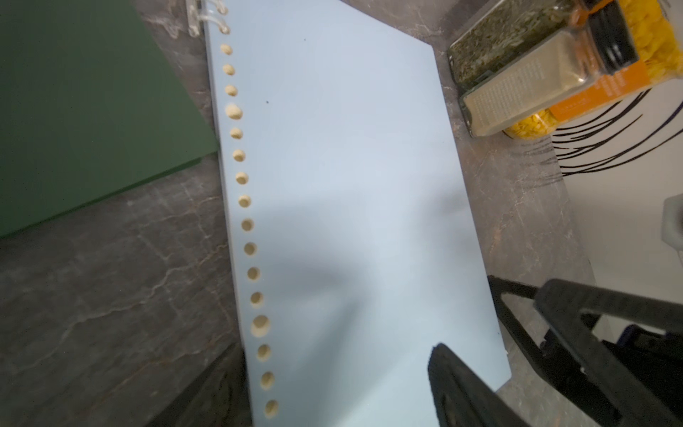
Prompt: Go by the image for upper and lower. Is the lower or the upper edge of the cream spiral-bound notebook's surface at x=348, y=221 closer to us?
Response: the lower edge

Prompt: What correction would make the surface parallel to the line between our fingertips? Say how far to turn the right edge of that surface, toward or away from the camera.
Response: turn it 32° toward the camera

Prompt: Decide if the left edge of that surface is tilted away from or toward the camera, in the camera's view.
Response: toward the camera

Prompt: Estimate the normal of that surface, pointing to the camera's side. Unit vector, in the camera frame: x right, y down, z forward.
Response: (0.54, -0.21, -0.82)

